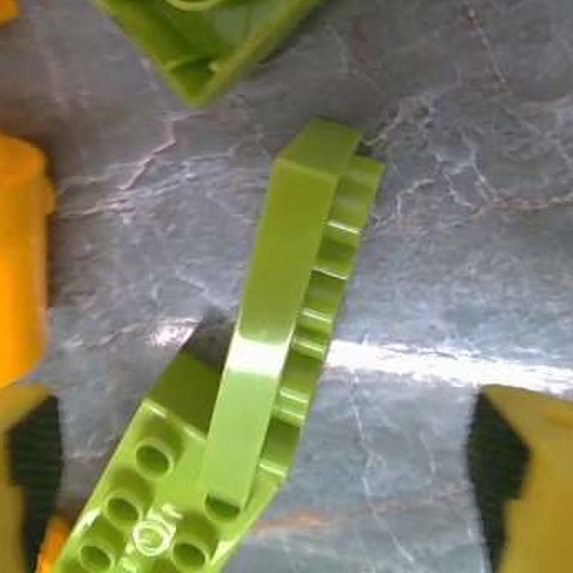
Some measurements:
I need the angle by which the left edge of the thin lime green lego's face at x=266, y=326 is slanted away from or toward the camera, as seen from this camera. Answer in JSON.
{"direction": "away", "degrees": 16}
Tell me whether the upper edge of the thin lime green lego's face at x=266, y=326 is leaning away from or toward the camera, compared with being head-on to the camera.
Toward
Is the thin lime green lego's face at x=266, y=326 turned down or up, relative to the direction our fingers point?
Up
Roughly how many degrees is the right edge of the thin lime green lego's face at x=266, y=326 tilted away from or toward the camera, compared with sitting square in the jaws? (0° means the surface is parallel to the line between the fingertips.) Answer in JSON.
{"direction": "toward", "degrees": 14}
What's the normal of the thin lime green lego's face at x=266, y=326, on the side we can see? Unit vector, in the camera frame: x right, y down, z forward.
(-0.21, 0.43, -0.88)
